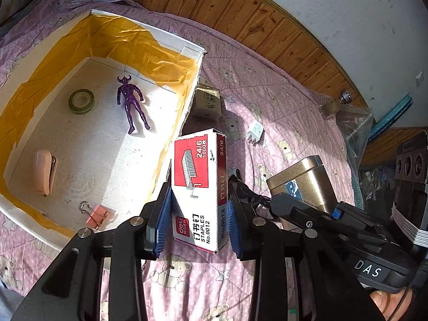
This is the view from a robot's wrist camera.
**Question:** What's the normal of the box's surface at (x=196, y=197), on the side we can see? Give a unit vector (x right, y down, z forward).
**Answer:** x=-0.55, y=0.02, z=-0.84

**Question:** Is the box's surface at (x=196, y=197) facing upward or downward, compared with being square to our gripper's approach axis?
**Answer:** up

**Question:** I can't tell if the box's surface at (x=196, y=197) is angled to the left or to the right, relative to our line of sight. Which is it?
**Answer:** left

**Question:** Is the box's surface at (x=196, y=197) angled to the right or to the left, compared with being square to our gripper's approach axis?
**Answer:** left

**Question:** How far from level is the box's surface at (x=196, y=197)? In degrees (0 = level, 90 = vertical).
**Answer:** 66°

